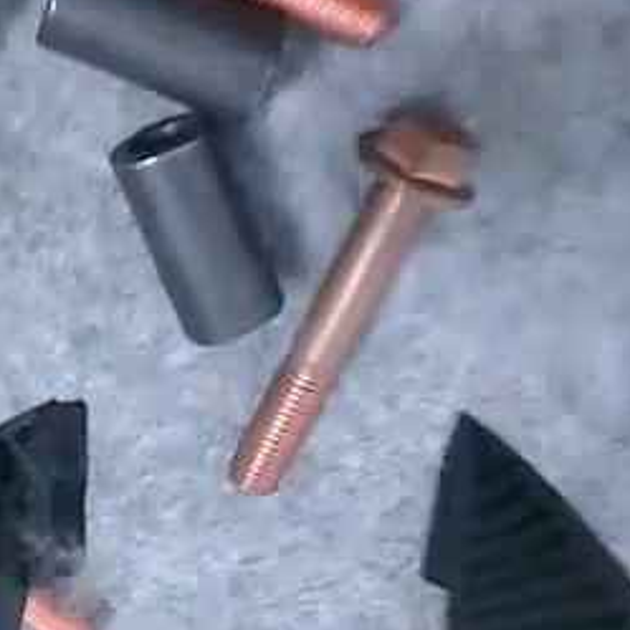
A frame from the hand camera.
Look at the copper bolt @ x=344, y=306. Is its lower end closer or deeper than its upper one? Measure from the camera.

deeper

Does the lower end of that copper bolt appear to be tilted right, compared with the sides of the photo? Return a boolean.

false

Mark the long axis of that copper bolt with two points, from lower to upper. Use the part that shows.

x=245, y=493 and x=444, y=119

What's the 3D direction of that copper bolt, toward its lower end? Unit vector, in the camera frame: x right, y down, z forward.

[-0.41, 0.80, 0.44]

